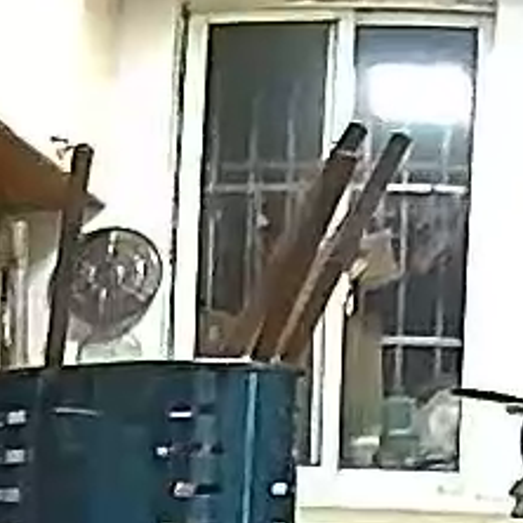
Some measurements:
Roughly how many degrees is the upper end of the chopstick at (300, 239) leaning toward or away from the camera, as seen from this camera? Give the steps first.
Ends: upper (363, 124); lower (240, 357)
Axis, lower to upper (right, down, forward): [0.41, -0.90, -0.16]
Result: Toward by 8°.

